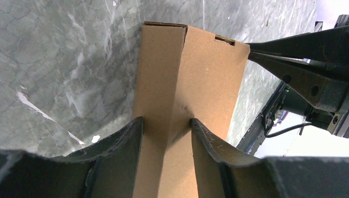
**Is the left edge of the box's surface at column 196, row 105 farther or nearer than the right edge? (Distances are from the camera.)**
nearer

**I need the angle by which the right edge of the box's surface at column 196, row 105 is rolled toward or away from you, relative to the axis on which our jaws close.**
43 degrees away

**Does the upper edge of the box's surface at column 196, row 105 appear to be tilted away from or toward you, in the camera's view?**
toward

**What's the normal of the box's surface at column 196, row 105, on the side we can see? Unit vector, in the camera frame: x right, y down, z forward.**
(0.68, 0.31, -0.66)

